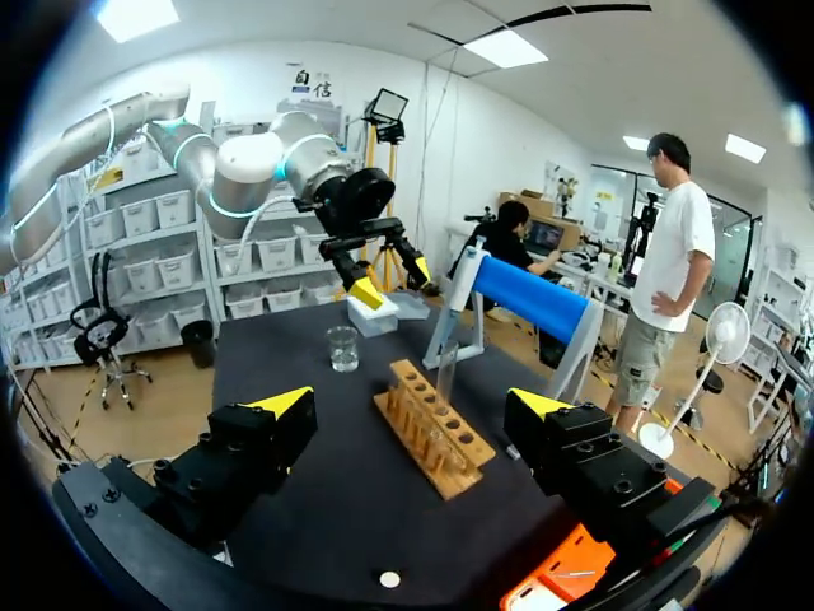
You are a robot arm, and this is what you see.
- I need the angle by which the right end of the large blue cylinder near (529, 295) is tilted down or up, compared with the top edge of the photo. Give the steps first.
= Ends: right (578, 323); left (478, 269)
Result: 28° down
